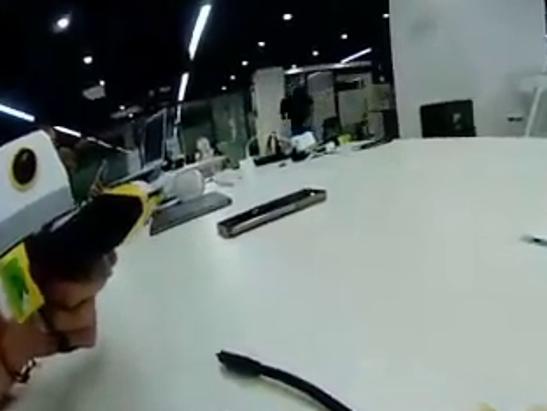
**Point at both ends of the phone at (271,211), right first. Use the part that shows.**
(325,190) and (218,234)

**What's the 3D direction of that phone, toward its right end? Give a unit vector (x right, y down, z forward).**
x=0.88, y=-0.32, z=0.37

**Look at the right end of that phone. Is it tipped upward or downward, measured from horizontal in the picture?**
up

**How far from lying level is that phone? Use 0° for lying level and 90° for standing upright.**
1 degree

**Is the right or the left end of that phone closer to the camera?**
left

